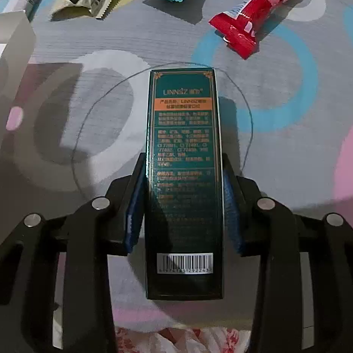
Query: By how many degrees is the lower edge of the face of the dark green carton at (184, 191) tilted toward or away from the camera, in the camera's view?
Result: 4 degrees toward the camera.
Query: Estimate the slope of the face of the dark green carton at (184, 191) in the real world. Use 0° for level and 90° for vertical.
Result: 3 degrees.
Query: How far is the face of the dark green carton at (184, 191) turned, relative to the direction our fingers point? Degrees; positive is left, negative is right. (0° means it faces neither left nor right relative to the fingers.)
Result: -1
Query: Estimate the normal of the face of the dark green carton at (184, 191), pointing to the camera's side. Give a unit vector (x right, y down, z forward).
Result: (-0.02, -0.14, -0.99)
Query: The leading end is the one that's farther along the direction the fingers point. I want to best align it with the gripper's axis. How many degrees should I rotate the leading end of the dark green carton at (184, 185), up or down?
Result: Turn it 49 degrees down.
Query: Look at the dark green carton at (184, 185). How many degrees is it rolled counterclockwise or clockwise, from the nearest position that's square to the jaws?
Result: 0 degrees.
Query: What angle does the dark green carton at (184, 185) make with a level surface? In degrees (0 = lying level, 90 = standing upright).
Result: 3 degrees.
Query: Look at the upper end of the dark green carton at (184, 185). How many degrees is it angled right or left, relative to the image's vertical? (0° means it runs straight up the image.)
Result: 0 degrees.
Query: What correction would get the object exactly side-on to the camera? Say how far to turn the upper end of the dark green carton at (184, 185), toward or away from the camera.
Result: Turn it 8 degrees toward the camera.
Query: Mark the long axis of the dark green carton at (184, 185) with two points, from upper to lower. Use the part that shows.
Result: (184, 68) and (184, 300)
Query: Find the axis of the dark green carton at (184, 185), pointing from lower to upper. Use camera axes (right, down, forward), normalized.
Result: (0.01, -0.99, 0.14)
